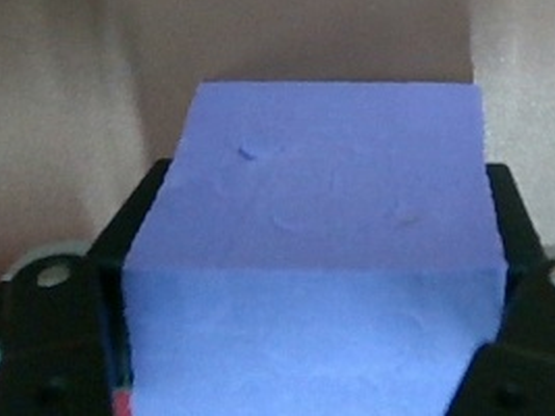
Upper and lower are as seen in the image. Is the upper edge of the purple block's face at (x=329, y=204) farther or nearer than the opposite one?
Farther.
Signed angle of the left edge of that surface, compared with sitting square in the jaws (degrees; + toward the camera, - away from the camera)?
3
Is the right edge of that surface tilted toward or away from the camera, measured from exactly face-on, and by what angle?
0 degrees.
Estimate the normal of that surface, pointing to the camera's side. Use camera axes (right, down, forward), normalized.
x=-0.03, y=-0.80, z=-0.60
